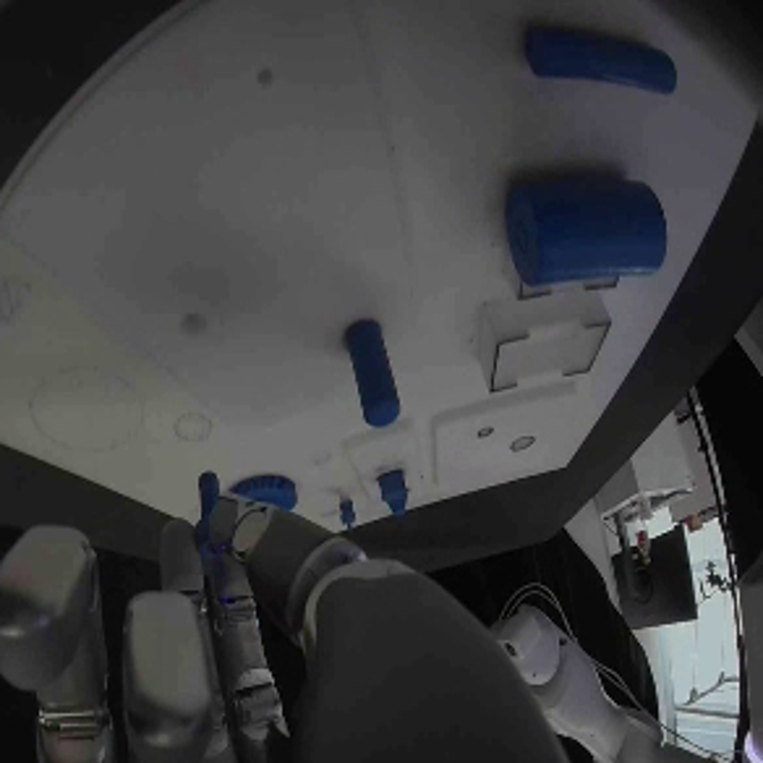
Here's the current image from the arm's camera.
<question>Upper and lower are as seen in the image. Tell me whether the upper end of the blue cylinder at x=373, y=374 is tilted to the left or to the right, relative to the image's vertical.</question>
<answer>to the left</answer>
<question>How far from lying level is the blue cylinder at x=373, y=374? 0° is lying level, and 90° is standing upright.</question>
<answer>88°</answer>
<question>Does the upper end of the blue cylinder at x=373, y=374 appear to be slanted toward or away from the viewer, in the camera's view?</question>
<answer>away from the viewer</answer>
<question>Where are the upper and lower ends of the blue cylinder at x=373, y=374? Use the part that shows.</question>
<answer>x=360, y=321 and x=385, y=426</answer>
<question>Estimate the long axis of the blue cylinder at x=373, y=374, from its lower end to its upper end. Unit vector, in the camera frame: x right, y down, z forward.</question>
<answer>x=-0.23, y=-0.82, z=0.52</answer>
